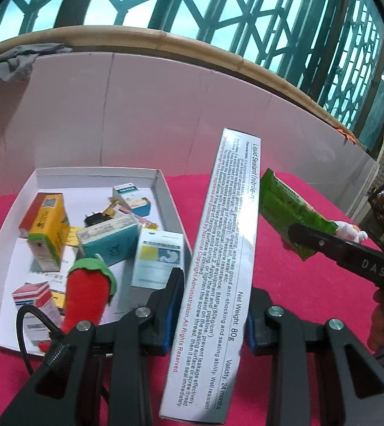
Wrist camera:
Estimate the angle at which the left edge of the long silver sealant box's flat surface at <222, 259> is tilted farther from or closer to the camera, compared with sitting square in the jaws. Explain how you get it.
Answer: Normal (right, down, forward): [0.04, -0.52, -0.85]
Line between the fingertips: [1.00, 0.01, -0.07]
Result: closer by 6 degrees
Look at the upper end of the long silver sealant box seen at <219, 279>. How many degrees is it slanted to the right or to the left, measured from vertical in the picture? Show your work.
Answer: Ends: upper <241, 130>; lower <190, 423>
Result: right by 10 degrees
